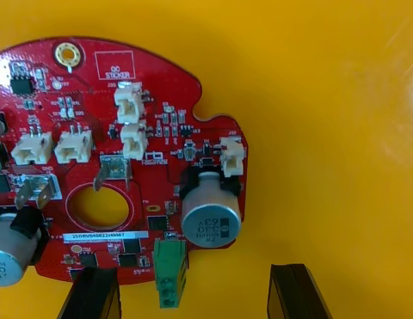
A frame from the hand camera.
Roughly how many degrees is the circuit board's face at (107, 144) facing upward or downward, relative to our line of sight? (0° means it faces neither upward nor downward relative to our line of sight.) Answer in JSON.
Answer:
{"direction": "down", "degrees": 32}
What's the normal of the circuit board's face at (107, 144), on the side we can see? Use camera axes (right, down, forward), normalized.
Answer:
(0.07, 0.57, -0.82)
